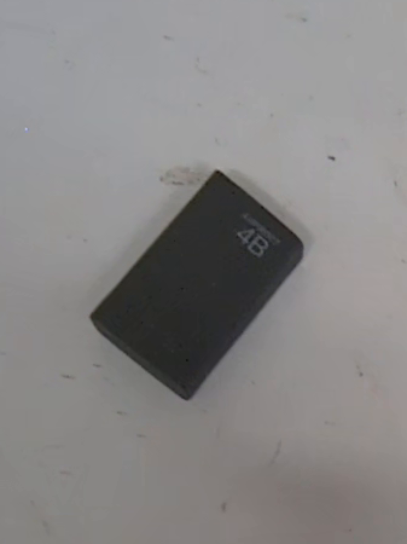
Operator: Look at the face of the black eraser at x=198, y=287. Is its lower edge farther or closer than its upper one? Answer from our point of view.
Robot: Closer
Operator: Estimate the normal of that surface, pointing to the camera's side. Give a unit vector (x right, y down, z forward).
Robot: x=-0.03, y=-0.42, z=-0.91
